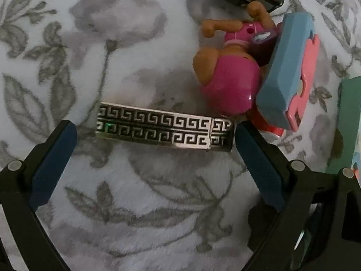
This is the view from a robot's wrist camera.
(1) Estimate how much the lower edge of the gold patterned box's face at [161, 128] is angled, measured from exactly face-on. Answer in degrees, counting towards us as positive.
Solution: -2
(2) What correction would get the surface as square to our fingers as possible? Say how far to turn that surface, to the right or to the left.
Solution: turn it 5 deg left
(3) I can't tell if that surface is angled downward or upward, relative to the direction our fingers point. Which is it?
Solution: up
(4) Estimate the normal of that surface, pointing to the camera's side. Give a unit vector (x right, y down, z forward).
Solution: x=0.21, y=0.07, z=-0.97
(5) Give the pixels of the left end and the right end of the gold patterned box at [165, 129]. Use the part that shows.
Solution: [97, 117] and [233, 136]
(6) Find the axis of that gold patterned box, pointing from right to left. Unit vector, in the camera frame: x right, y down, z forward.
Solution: x=-0.97, y=-0.13, z=-0.22
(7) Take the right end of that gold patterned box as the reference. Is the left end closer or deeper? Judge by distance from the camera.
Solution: closer
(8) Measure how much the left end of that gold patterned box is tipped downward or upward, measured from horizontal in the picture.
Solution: 8 deg up
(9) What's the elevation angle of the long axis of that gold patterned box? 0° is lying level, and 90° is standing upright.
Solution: 0 deg
